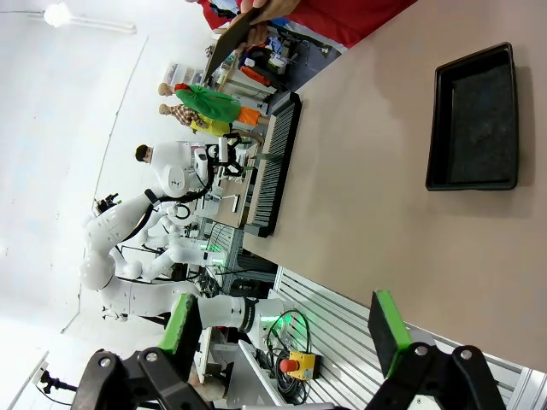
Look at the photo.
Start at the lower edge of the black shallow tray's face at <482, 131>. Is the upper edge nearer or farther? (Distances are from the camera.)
farther
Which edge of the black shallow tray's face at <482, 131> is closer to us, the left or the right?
the right edge
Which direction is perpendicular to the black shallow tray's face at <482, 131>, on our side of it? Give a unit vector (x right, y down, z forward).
(-0.92, -0.23, -0.31)
